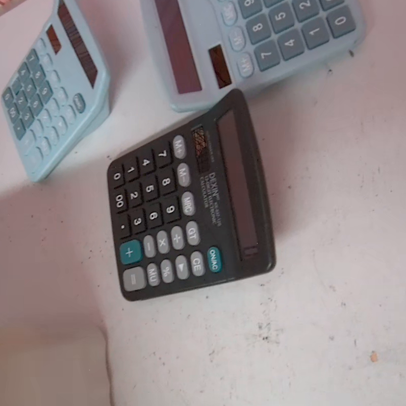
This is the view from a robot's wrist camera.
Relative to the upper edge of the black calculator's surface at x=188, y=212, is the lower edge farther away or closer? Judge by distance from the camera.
Closer
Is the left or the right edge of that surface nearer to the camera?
Right
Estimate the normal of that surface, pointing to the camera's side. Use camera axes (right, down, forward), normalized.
(-0.52, -0.15, -0.84)
